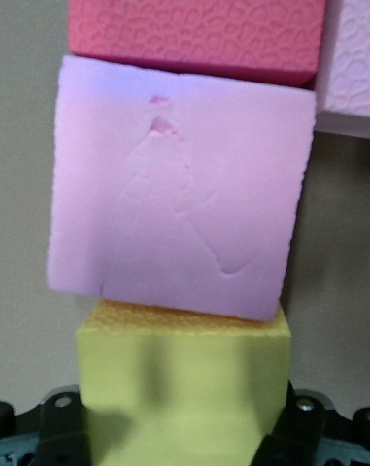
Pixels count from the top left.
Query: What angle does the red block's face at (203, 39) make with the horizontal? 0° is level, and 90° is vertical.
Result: 1 degree
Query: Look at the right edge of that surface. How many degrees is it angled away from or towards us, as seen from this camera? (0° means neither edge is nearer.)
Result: towards by 3 degrees
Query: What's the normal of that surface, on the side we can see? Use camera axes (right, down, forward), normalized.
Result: (-0.10, 0.21, -0.97)
